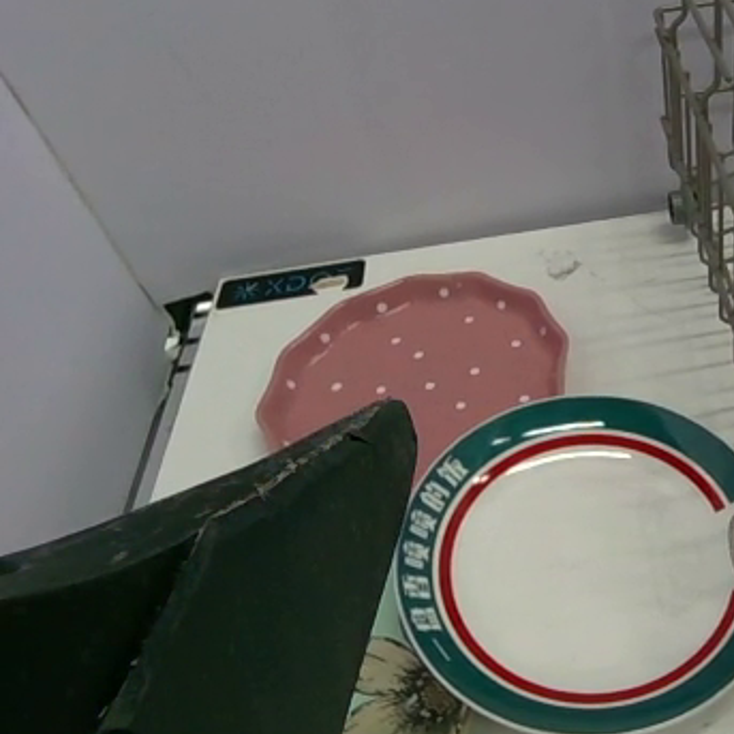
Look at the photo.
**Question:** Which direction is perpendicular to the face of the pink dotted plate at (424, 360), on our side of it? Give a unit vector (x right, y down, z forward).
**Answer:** [-0.29, -0.66, -0.69]

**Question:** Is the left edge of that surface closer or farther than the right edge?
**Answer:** farther

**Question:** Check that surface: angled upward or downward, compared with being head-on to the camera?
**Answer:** up

